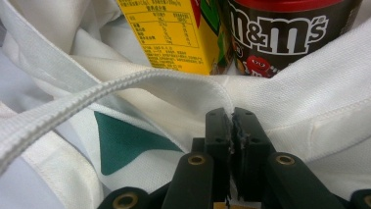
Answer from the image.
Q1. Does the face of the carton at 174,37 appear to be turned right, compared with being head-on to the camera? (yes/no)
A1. No

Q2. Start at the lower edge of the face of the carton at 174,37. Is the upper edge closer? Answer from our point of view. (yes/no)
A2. Yes

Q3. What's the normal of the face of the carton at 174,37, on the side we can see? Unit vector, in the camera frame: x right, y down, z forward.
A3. x=-0.35, y=0.77, z=-0.53

